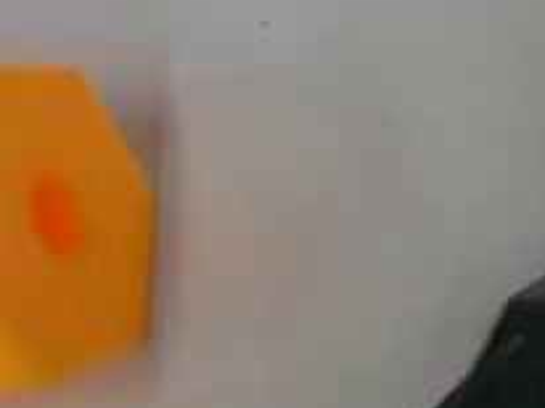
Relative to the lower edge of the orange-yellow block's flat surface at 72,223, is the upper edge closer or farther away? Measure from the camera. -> Farther away.
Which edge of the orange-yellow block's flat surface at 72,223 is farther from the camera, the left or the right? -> The right edge.
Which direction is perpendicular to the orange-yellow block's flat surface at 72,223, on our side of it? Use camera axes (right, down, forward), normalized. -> (0.87, -0.13, -0.47)
